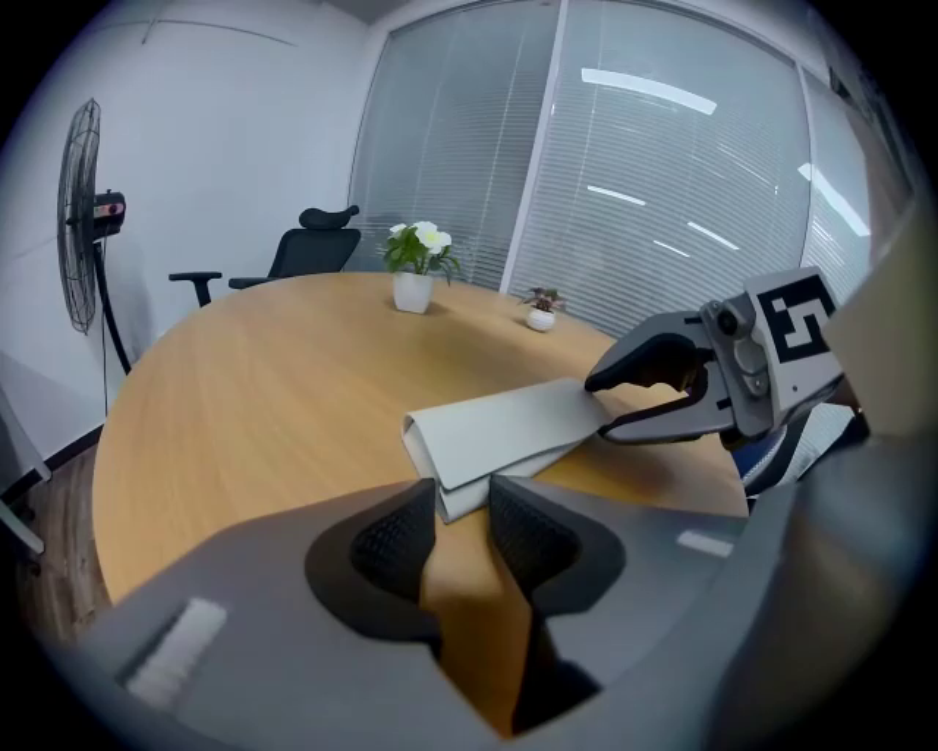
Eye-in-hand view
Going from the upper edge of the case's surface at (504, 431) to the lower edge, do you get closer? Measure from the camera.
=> yes
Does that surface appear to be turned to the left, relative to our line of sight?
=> no
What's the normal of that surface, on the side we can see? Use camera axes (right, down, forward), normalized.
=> [0.31, -0.67, -0.67]
